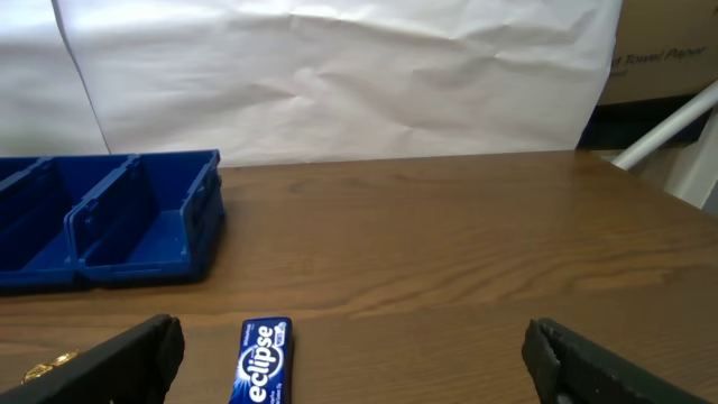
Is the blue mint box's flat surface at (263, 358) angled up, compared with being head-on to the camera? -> Yep
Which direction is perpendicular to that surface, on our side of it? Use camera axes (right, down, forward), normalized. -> x=0.05, y=-0.86, z=-0.50
